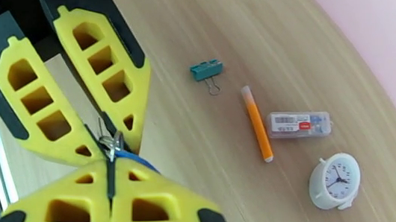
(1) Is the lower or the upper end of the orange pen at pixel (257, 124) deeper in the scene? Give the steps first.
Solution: Ends: lower (269, 162); upper (244, 86)
Axis, upper to lower (right, down, forward): [0.27, 0.89, -0.37]
Result: upper
